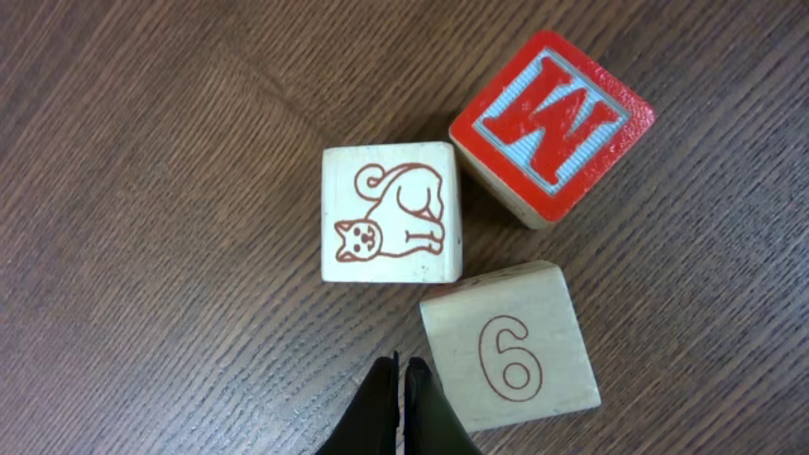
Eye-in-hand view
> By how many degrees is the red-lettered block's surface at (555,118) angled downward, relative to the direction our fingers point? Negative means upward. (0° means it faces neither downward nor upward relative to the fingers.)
-27
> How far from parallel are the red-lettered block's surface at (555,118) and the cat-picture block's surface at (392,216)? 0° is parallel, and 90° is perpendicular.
0 degrees
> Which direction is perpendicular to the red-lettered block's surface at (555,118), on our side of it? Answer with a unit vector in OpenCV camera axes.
[-0.17, -0.05, -0.98]
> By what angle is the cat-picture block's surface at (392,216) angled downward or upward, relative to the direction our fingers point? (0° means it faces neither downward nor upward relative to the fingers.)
27 degrees up
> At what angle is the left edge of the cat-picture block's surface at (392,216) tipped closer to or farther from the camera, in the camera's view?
12 degrees farther
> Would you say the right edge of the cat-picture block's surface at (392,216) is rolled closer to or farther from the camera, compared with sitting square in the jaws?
closer
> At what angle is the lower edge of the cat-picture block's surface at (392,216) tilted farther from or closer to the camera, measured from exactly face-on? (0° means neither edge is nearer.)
4 degrees closer
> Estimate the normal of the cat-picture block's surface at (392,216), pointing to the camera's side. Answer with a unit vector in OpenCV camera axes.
[-0.18, -0.04, -0.98]
